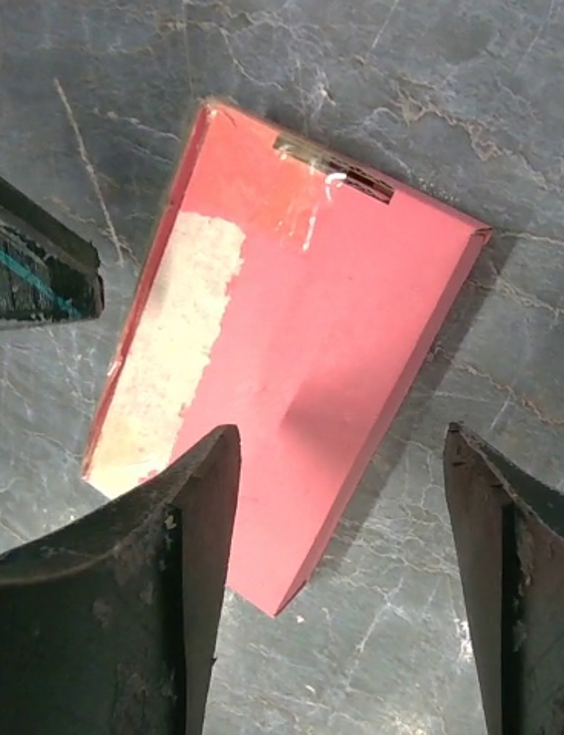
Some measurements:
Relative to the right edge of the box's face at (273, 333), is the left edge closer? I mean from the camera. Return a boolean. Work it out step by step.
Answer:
Normal (right, down, forward): [-0.45, 0.17, -0.88]
Result: false
